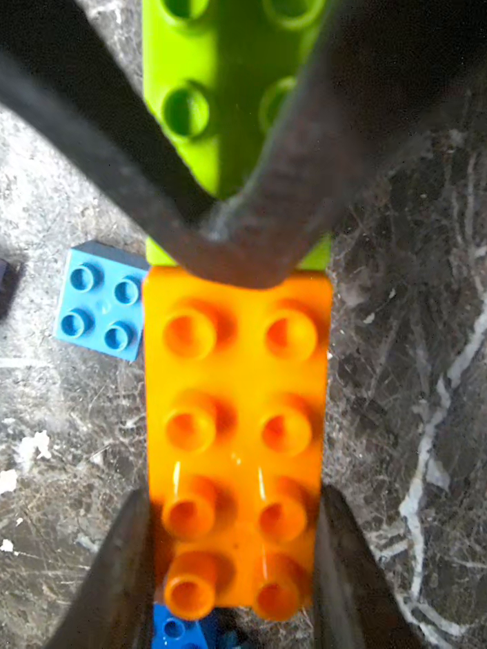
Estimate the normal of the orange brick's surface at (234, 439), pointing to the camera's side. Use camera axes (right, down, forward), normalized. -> x=0.04, y=0.28, z=-0.96
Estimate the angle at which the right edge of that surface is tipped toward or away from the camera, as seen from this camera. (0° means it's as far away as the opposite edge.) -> away by 1 degree
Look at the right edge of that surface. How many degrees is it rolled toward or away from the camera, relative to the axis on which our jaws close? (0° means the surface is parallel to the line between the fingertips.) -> 0 degrees
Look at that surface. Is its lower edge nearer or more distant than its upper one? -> more distant
